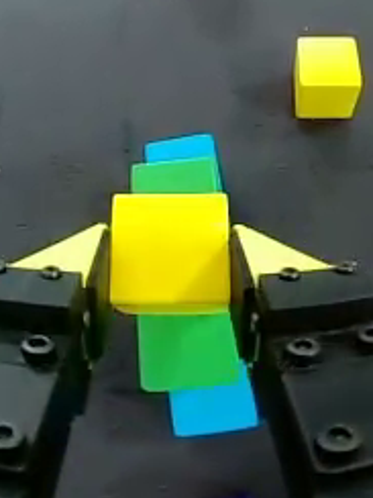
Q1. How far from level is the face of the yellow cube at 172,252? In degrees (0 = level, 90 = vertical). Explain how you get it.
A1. Normal (right, down, forward): (0.04, -0.18, -0.98)
Up: (-0.13, -0.22, -0.97)
Result: 10°.

